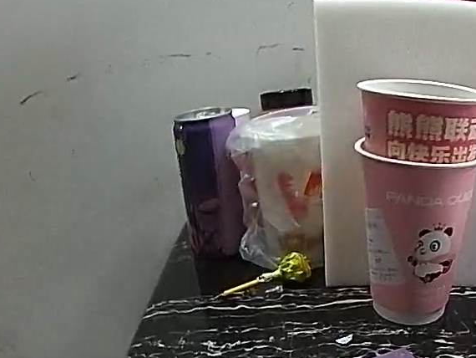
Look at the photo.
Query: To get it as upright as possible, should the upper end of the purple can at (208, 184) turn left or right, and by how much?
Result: turn it left by 1°
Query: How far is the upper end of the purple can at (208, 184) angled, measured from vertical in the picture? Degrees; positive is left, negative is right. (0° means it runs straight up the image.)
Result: 7
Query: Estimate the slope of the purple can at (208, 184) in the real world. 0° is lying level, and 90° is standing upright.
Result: 89°
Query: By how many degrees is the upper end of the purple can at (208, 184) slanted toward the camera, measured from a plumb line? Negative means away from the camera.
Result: -1
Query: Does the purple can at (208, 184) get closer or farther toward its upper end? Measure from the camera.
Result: closer
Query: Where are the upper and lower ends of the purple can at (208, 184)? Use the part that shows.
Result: (199, 109) and (218, 260)
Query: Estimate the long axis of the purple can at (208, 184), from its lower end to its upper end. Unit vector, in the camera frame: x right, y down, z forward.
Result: x=-0.11, y=-0.95, z=-0.29
